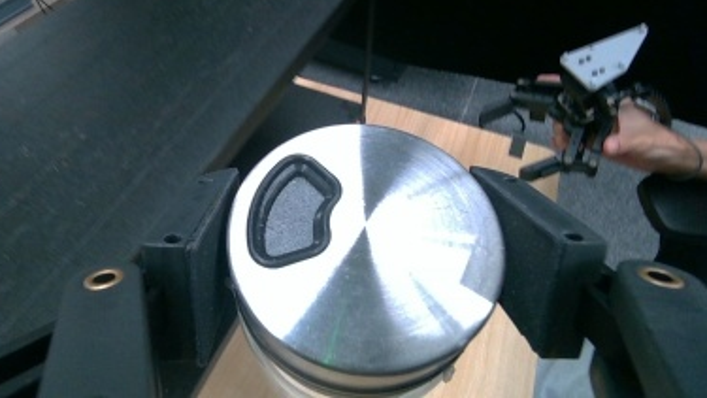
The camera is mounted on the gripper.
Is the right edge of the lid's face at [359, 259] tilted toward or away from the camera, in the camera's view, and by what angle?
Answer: 6 degrees away.
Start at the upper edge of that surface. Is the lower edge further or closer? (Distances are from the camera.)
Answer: Closer.
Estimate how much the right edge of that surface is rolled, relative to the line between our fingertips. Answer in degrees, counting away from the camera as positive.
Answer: 0
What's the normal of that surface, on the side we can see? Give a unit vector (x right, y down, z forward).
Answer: (0.08, -0.52, -0.85)
